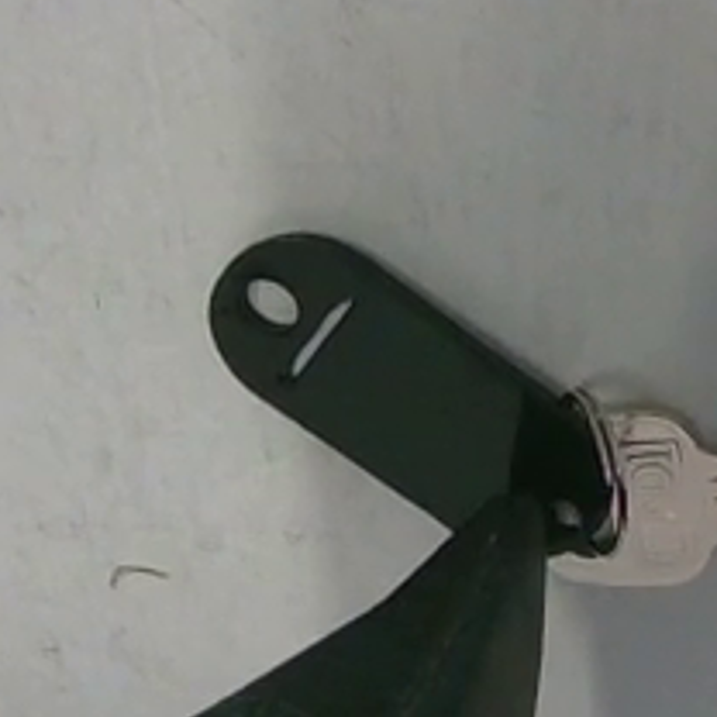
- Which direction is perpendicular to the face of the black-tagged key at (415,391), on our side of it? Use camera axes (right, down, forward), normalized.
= [-0.30, 0.48, -0.83]
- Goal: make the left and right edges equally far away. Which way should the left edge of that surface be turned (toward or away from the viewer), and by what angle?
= turn it 18 degrees toward the viewer
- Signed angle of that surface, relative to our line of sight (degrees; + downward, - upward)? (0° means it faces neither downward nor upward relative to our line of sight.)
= 31
